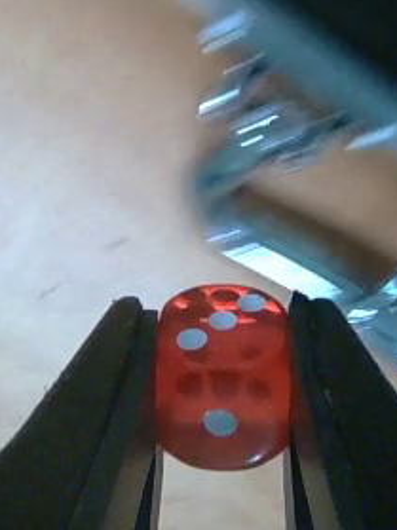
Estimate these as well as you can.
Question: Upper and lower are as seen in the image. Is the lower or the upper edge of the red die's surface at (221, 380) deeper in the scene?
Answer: upper

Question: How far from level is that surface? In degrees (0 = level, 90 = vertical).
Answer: 48 degrees

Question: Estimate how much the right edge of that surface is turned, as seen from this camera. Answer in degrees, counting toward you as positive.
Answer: 0

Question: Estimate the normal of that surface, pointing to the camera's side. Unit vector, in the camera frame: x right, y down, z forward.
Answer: (-0.02, -0.36, -0.93)

